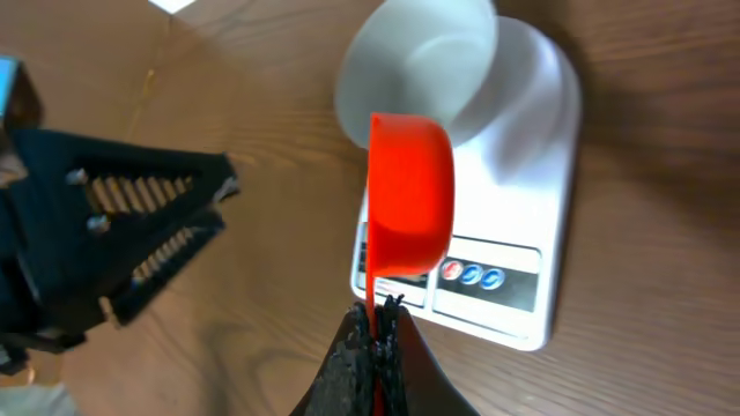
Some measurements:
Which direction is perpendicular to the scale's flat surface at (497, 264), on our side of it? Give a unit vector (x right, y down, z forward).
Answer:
x=-0.63, y=-0.11, z=-0.77
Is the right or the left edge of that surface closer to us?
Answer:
The right edge
